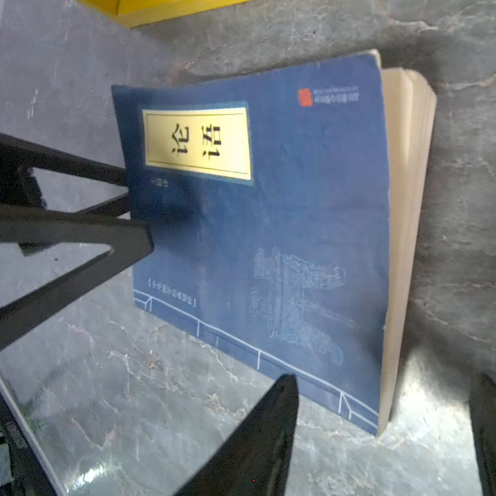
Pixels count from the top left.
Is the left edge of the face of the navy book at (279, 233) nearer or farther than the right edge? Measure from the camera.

farther

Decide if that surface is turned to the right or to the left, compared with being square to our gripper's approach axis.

left

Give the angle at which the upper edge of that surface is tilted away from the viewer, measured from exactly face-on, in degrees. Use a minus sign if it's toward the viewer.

-12

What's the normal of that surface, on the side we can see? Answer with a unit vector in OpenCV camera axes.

x=-0.77, y=0.17, z=-0.61

